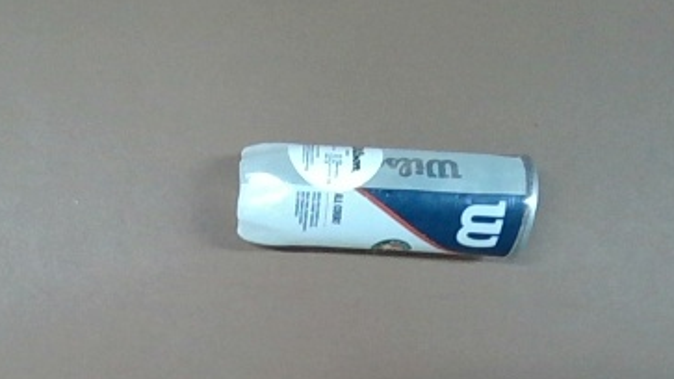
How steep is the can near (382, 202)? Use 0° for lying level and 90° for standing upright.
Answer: 1°.
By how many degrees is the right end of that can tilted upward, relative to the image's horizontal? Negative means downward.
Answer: -2
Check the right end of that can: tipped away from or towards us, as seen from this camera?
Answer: Away.
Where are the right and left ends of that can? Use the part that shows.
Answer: (536, 208) and (238, 196)
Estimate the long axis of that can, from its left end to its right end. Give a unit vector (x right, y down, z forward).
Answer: (0.99, 0.06, 0.08)
